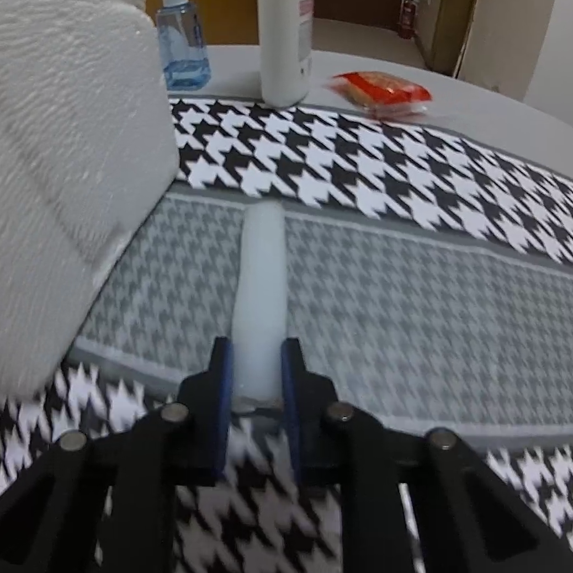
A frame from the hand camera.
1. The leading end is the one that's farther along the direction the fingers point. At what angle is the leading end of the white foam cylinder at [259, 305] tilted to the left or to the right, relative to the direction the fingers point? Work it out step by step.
Ends: upper [265, 201]; lower [253, 409]
Axis, lower to upper (right, down, forward): [0.00, -0.82, 0.57]
Fingers: [-0.09, -0.33, 0.94]
Result: right by 4 degrees
